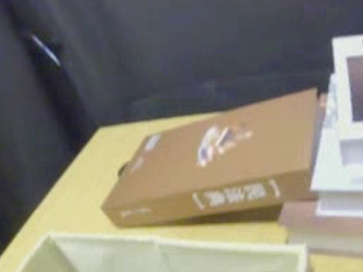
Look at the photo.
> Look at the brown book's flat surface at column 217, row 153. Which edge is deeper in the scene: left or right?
Left.
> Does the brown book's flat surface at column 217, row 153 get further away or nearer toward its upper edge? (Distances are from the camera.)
Further away.
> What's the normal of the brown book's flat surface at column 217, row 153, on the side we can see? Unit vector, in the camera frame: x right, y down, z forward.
(-0.50, -0.78, -0.38)
